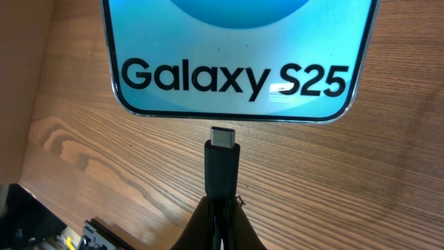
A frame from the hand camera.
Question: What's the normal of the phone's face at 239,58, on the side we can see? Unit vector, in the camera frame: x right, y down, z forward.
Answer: (-0.07, 0.28, -0.96)

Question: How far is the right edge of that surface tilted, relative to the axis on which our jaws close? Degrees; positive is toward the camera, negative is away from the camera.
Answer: 4

